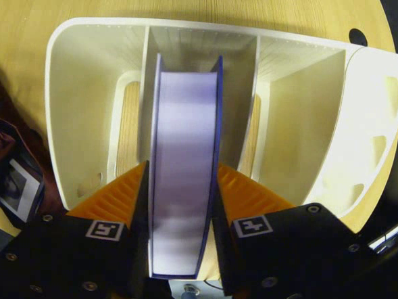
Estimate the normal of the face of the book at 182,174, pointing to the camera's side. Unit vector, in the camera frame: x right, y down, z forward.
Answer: [0.13, 0.11, -0.99]
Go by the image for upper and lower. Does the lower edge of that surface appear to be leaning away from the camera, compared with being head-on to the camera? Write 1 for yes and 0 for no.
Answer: 1
